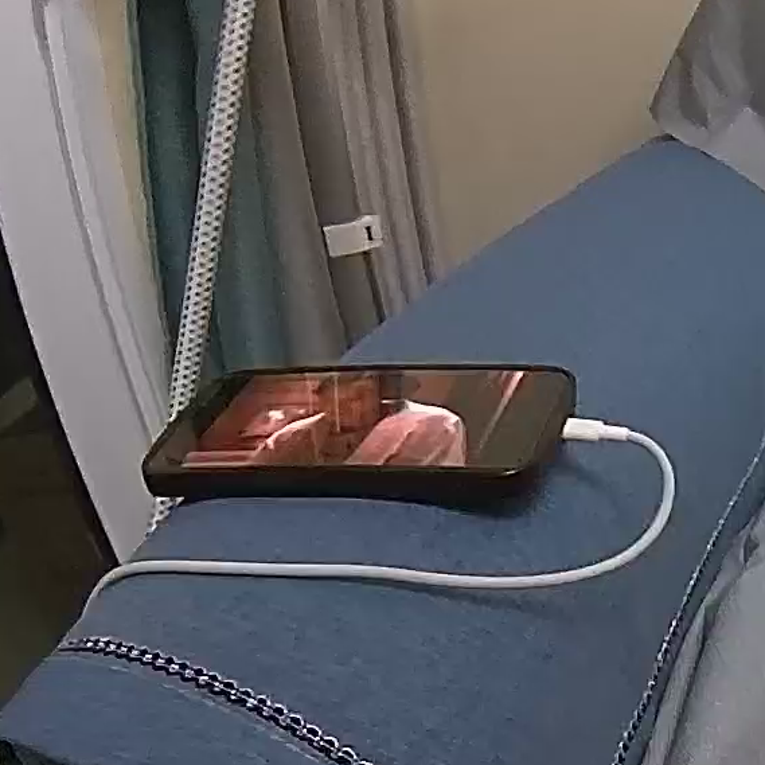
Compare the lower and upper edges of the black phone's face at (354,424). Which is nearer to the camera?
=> The lower edge
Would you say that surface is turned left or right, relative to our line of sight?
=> Left
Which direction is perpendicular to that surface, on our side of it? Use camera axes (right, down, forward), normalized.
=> [-0.17, -0.87, -0.46]
